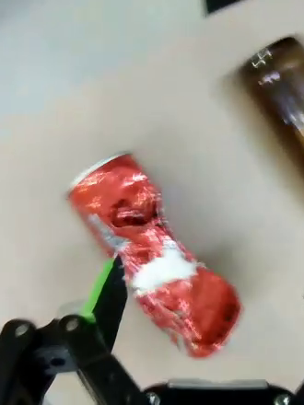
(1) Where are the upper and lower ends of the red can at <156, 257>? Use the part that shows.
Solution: <94, 165> and <222, 346>
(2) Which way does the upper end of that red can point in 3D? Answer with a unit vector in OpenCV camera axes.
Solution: (-0.56, -0.83, 0.02)
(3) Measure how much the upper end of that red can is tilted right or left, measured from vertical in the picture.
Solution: 35° left
